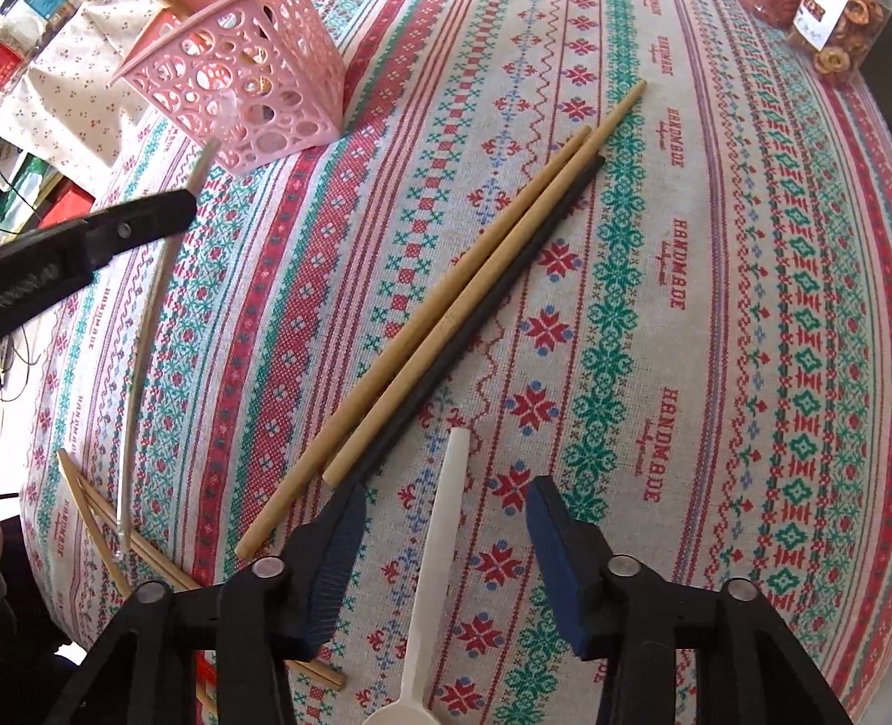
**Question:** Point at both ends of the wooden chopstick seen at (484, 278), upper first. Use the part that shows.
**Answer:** (645, 82) and (328, 483)

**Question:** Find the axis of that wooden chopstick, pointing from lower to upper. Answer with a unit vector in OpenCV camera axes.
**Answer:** [0.61, -0.79, 0.06]

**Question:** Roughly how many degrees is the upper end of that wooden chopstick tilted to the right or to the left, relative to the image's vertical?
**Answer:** 38 degrees to the right

